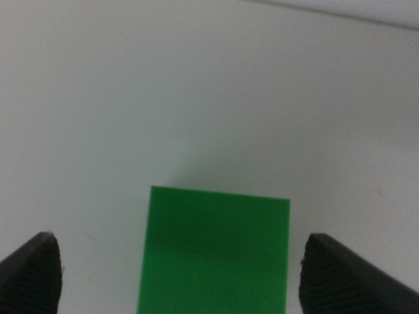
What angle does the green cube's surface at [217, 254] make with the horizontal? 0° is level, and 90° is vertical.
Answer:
2°
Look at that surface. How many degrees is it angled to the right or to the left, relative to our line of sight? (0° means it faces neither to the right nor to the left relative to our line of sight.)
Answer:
7° right
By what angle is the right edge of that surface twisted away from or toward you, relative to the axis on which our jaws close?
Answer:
1° toward
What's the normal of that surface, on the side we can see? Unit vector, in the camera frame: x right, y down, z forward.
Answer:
(0.10, -0.16, -0.98)
